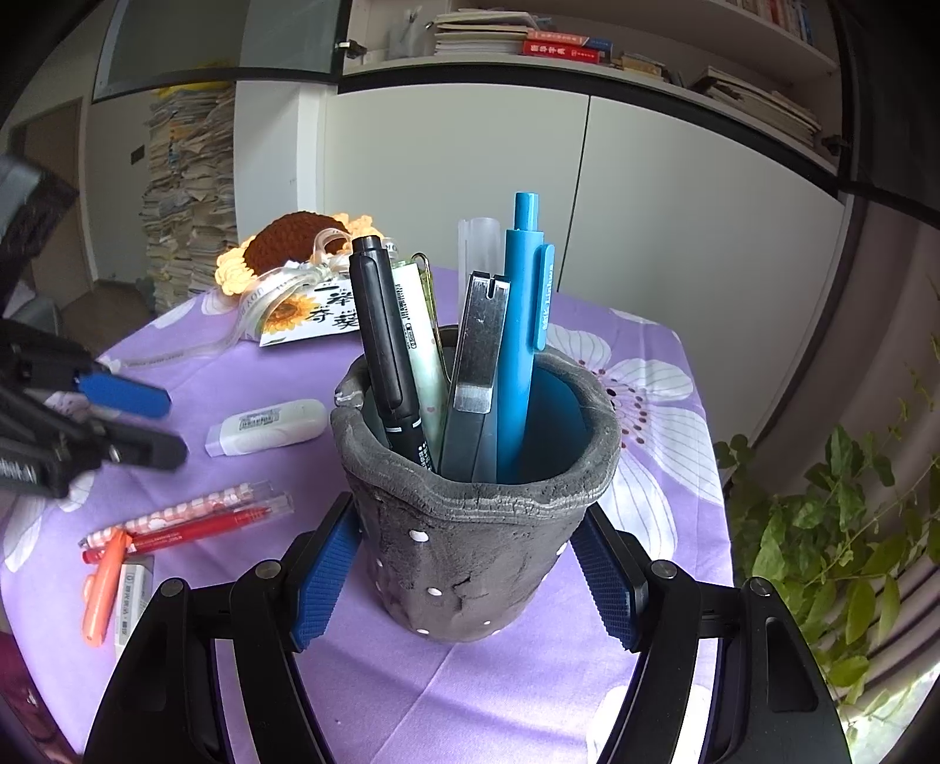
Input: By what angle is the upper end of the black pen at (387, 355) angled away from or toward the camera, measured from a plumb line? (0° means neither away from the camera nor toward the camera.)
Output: Away by 22°.
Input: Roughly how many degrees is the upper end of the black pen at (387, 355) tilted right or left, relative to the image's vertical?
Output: Left by 13°.
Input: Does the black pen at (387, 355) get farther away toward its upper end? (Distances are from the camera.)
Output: No.
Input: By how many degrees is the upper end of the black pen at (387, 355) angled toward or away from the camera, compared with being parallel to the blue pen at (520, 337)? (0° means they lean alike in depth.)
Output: Away by 5°.
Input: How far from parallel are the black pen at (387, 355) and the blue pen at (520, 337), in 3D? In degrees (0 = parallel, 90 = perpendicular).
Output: 14°.
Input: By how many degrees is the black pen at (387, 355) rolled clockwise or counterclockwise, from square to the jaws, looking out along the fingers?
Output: Counterclockwise by 10°.
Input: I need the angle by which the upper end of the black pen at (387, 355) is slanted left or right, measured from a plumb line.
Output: Left by 11°.
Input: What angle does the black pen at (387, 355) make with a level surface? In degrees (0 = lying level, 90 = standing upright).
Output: 66°.
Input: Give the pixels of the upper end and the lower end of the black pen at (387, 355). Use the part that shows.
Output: (364, 236) and (416, 474)
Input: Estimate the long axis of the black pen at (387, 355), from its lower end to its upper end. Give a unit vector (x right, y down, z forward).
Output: x=-0.17, y=-0.95, z=-0.27
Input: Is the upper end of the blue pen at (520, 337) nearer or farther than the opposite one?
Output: Nearer.
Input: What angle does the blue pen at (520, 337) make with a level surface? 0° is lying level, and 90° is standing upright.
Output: 73°.
